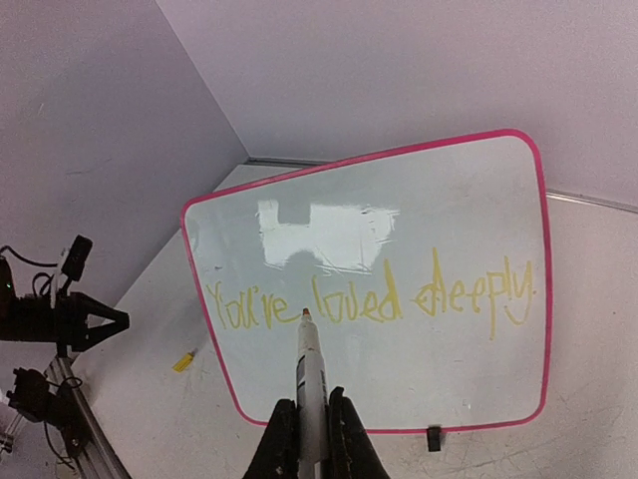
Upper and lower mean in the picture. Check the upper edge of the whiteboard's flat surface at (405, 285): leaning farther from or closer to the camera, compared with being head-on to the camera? Closer to the camera.
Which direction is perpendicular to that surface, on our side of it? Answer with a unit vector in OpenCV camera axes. (-0.34, 0.22, -0.91)
